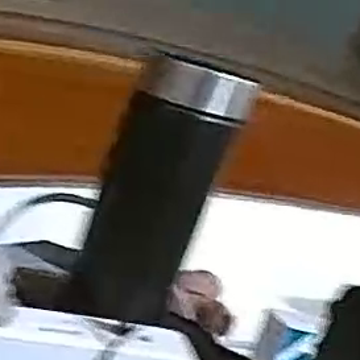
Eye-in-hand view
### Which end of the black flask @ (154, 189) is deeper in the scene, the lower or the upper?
The lower end.

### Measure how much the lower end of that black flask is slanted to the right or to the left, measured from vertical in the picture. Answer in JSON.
{"direction": "left", "degrees": 20}

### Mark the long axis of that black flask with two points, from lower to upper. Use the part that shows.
(109, 320) and (204, 62)

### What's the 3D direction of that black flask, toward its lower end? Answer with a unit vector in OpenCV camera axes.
x=-0.32, y=0.94, z=0.14

